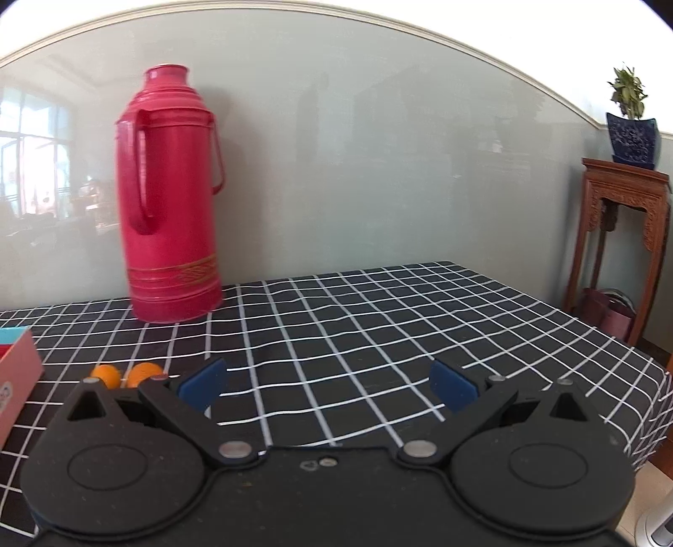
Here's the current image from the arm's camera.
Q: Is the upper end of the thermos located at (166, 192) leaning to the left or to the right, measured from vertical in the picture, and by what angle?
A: left by 1 degree
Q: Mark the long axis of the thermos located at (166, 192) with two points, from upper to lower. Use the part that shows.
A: (173, 63) and (177, 322)
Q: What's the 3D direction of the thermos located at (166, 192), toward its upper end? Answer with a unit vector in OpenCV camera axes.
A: x=0.06, y=-0.95, z=-0.31
